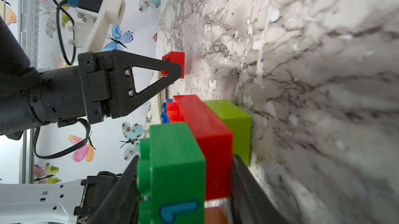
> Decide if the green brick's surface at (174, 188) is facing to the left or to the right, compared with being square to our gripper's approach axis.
Right.
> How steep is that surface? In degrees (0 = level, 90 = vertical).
88°.
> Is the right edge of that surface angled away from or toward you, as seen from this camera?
Away.
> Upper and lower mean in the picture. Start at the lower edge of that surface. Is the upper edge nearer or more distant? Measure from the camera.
Nearer.
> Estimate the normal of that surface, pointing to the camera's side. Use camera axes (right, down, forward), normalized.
[0.32, 0.34, -0.89]
